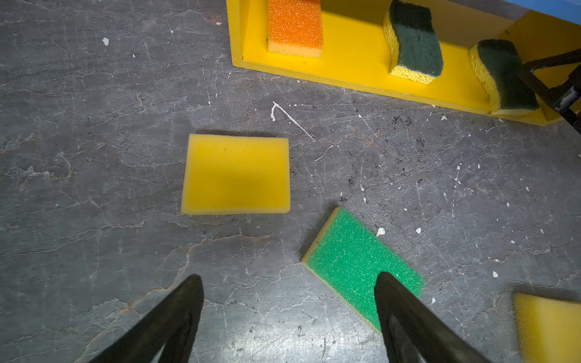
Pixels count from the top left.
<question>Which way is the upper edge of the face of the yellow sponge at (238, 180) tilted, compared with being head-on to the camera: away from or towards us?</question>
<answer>Away.</answer>
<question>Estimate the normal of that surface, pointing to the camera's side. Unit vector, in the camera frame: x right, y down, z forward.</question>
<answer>(0.21, -0.21, -0.95)</answer>
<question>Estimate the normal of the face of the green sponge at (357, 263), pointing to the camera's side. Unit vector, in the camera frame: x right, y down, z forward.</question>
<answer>(0.17, -0.22, -0.96)</answer>
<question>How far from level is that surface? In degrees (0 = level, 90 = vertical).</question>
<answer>1°.</answer>
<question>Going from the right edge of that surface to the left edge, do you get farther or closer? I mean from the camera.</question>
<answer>Closer.</answer>
